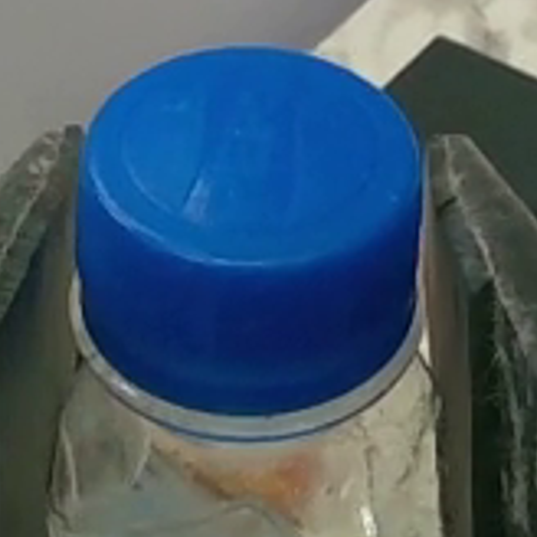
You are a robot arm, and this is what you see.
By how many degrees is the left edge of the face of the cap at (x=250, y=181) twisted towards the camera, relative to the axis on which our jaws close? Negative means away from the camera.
1
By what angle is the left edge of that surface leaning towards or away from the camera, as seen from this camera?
away by 3 deg
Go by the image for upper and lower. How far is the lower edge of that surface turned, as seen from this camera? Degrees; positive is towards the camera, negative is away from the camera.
43
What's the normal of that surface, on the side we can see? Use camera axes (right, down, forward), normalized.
[-0.03, -0.64, -0.77]
